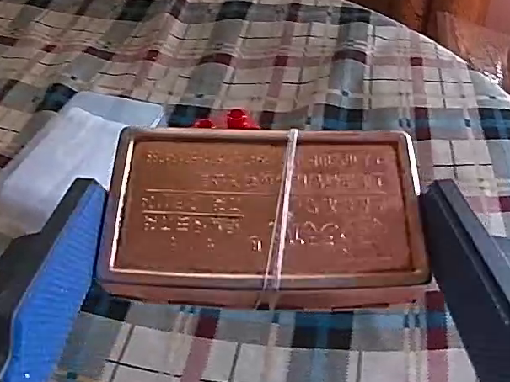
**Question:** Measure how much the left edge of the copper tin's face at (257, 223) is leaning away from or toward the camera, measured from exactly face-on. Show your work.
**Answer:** Normal (right, down, forward): [-0.01, -0.48, -0.88]
Result: Away by 1°

